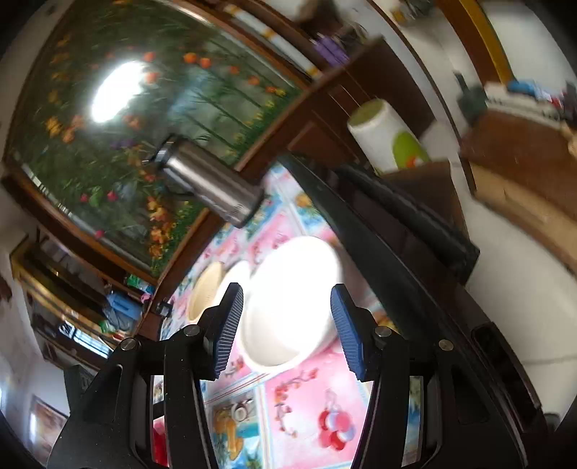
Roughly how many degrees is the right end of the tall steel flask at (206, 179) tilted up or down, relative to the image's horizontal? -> 35 degrees down
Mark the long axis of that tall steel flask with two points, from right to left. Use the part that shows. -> (254, 213) and (160, 146)
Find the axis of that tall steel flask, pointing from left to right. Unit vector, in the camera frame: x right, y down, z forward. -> (0.70, 0.50, 0.51)
